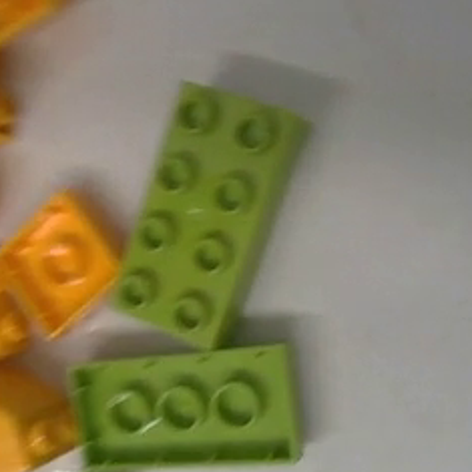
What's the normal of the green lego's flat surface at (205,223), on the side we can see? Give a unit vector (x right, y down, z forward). x=-0.29, y=-0.01, z=-0.96
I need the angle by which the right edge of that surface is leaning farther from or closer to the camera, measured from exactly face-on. 19° closer
